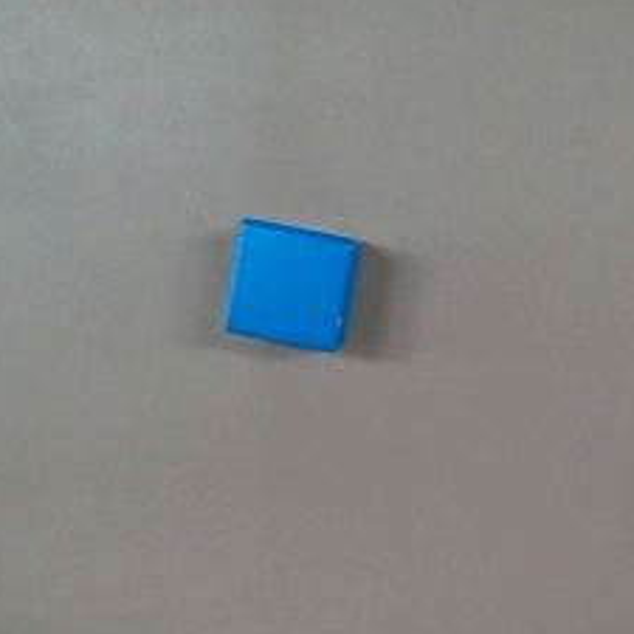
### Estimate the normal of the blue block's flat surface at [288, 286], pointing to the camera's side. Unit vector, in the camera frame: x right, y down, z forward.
[-0.18, 0.05, -0.98]

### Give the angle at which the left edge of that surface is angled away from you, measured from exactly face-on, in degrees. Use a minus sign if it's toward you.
12

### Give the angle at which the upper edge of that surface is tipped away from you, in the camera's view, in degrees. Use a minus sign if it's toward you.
-2

